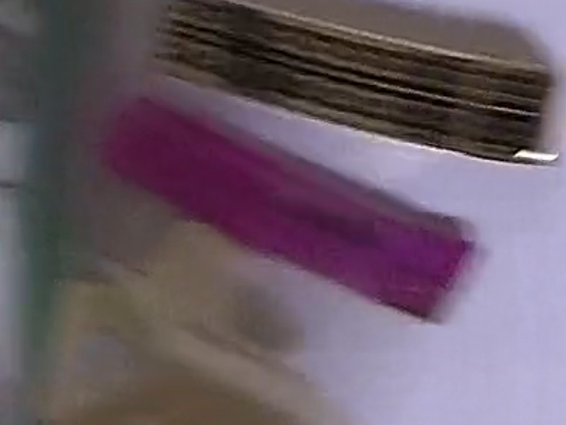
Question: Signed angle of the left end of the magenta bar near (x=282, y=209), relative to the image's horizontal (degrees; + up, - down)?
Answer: 26

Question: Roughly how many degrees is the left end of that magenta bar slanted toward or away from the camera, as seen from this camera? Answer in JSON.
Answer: {"direction": "away", "degrees": 11}

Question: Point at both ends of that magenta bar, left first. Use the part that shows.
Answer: (x=112, y=116) and (x=460, y=286)

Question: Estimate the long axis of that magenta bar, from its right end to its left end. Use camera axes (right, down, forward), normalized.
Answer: (-0.86, -0.47, 0.17)

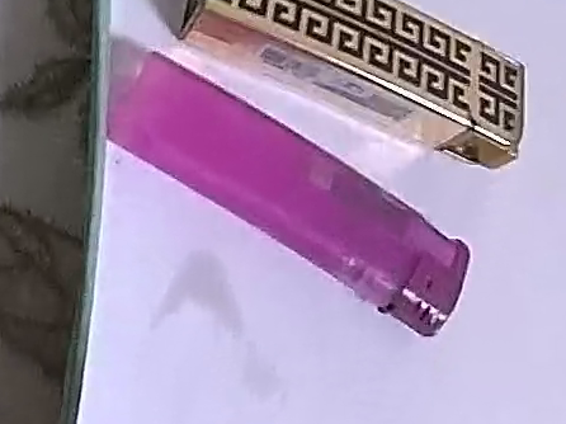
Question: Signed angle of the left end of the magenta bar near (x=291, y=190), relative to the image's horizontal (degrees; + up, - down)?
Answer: 33

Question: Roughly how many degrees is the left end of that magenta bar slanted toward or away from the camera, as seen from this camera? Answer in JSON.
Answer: {"direction": "toward", "degrees": 16}

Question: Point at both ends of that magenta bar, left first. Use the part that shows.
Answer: (x=117, y=86) and (x=456, y=303)

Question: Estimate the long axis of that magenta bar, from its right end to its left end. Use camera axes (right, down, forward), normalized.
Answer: (-0.83, -0.49, -0.25)

